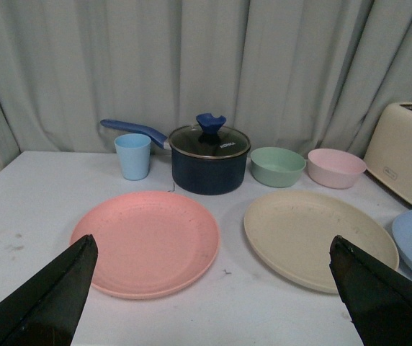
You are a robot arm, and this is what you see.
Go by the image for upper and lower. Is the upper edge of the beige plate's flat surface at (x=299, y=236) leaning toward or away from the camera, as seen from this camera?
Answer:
away from the camera
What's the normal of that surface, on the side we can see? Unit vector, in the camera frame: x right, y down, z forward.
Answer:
(0.06, -0.86, -0.51)
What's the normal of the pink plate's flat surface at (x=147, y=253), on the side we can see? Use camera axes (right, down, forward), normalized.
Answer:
(0.06, -0.86, -0.50)
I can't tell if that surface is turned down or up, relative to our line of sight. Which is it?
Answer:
up
